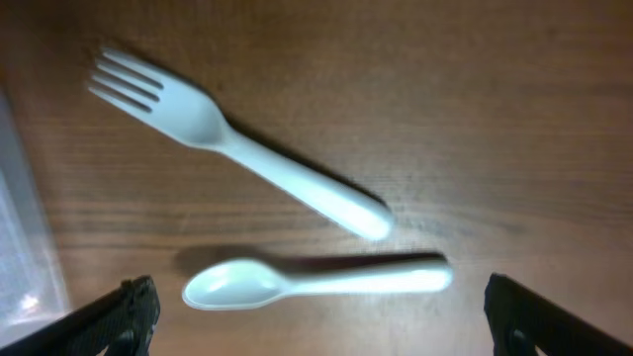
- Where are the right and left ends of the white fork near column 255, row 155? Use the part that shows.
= column 388, row 233 and column 95, row 62
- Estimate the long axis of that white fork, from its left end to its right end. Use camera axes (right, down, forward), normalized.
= [0.82, 0.49, 0.29]
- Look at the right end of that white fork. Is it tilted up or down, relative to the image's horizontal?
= Down
